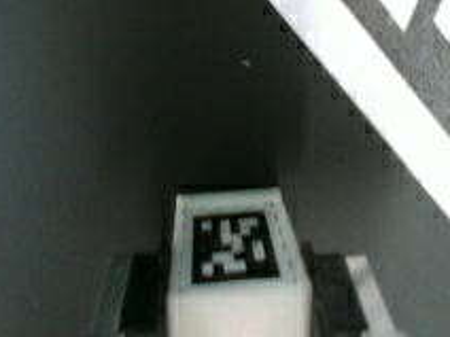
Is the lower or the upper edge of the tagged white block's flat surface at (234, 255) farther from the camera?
the upper edge
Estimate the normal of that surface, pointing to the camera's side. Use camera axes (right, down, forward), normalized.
[-0.02, -0.91, -0.42]
